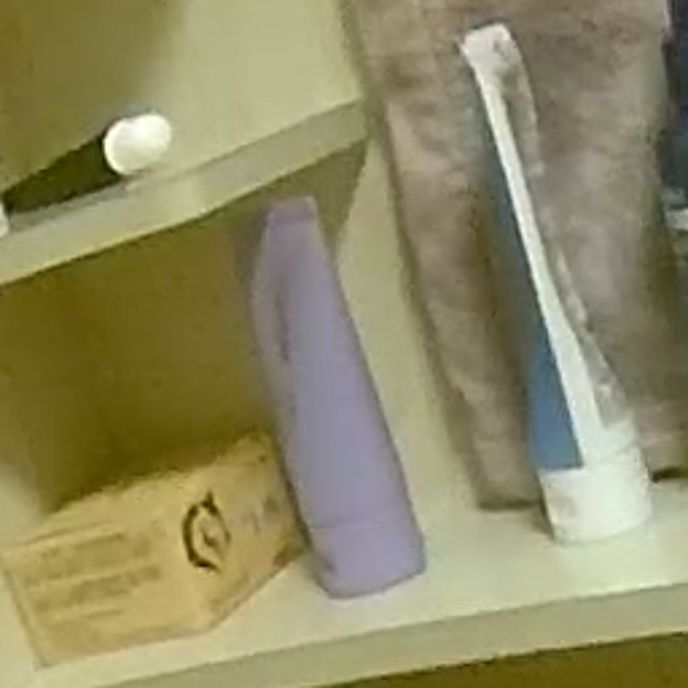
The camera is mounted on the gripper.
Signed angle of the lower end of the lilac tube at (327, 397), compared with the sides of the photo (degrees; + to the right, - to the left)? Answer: 16
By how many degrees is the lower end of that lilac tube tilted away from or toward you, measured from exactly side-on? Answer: 9 deg away
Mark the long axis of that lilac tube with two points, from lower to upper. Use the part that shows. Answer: (384, 588) and (273, 206)
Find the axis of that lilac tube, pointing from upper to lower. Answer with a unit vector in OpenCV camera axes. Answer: x=0.29, y=0.95, z=0.13
